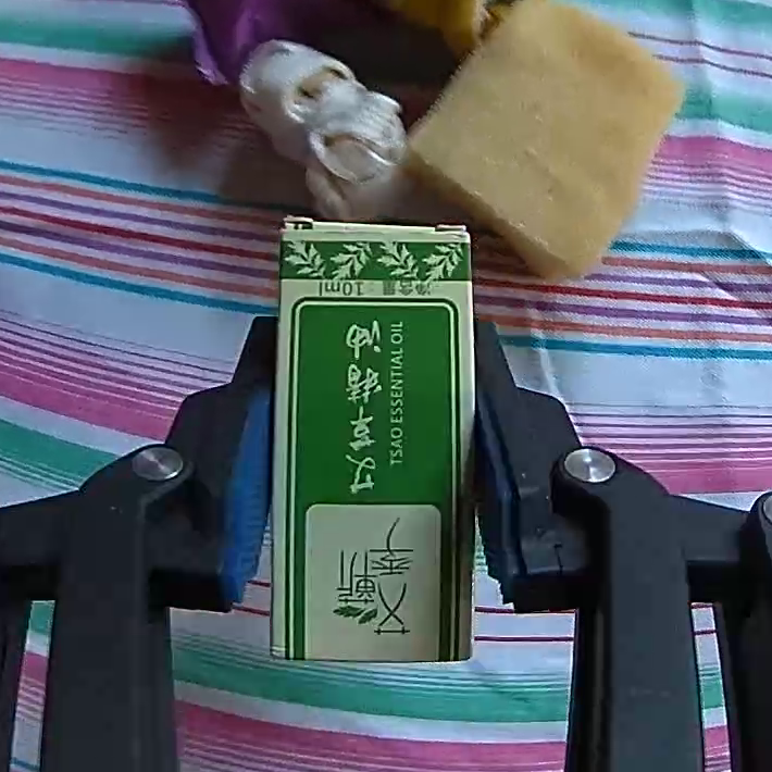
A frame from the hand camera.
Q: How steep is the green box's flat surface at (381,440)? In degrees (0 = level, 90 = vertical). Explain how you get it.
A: Normal (right, down, forward): (0.00, -0.06, -1.00)
Up: (0.02, -0.13, -0.99)
Result: 5 deg.
